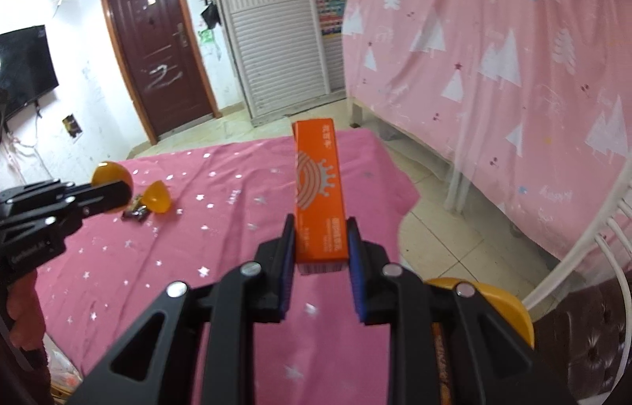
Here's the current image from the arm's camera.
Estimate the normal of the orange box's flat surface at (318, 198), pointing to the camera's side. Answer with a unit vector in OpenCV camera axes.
(-0.06, -0.49, -0.87)
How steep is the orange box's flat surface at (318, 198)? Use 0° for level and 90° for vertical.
16°.
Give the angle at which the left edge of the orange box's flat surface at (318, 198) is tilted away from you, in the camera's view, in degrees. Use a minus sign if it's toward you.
3
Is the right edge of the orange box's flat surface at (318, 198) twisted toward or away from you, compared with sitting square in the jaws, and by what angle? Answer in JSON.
{"direction": "toward", "degrees": 3}
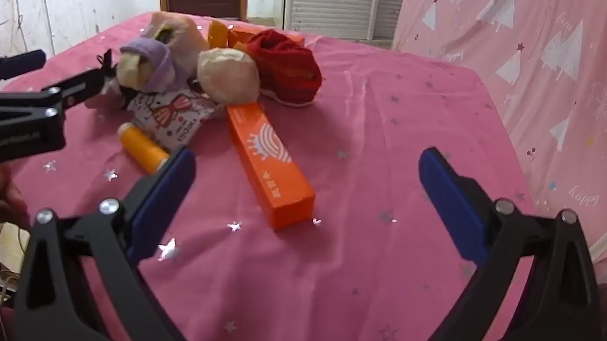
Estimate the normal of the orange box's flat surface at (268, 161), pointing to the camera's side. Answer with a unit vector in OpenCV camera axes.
(0.07, -0.65, -0.75)
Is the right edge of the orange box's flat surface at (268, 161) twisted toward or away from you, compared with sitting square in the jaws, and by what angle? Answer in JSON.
{"direction": "away", "degrees": 4}
